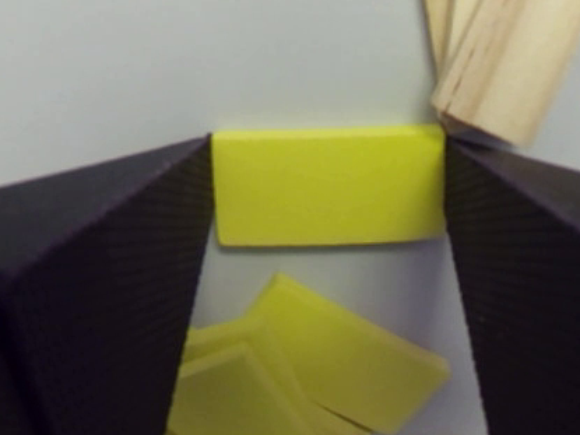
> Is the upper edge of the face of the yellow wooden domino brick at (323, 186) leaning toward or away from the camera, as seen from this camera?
toward the camera
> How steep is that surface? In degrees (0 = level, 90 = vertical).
1°
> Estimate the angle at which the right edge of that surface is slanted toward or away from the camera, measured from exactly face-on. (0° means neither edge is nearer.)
toward the camera by 1°
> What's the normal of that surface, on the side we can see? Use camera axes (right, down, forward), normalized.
[-0.07, 0.37, -0.93]
